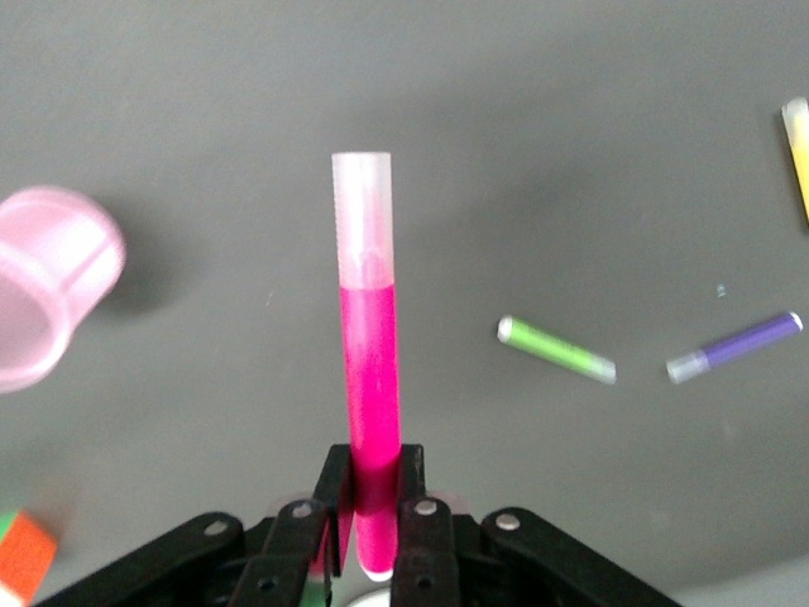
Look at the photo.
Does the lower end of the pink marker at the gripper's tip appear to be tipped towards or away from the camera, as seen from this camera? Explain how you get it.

Ends: lower <380, 580>; upper <362, 153>
Axis, upper to lower (right, down, forward): [0.02, 0.96, 0.28]
Result: away

